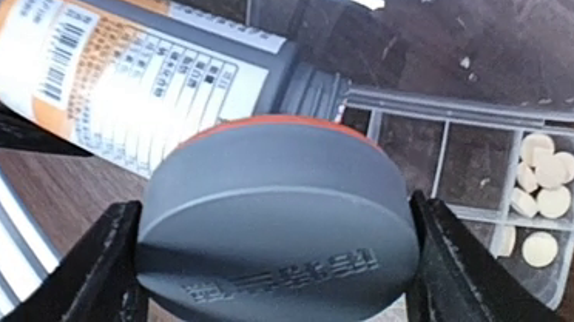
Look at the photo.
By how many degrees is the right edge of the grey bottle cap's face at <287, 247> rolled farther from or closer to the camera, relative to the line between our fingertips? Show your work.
Normal (right, down, forward): [0.05, 0.63, -0.78]
Line between the fingertips: [1.00, -0.02, 0.02]
Result: farther from the camera by 1 degree

